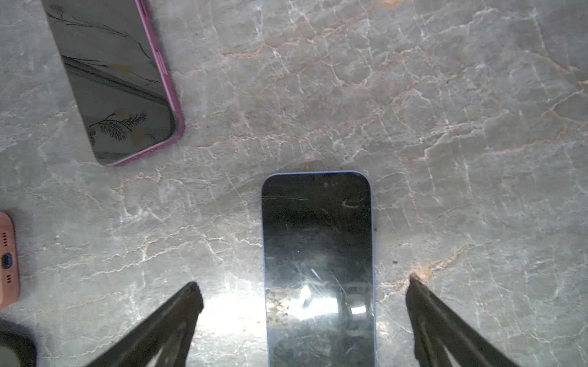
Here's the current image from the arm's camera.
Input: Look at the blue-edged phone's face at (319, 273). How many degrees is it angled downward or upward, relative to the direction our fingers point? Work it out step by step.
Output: Normal (right, down, forward): (-0.17, 0.09, -0.98)
Fingers: (0.02, -0.48, 0.88)
Result: 23° upward.
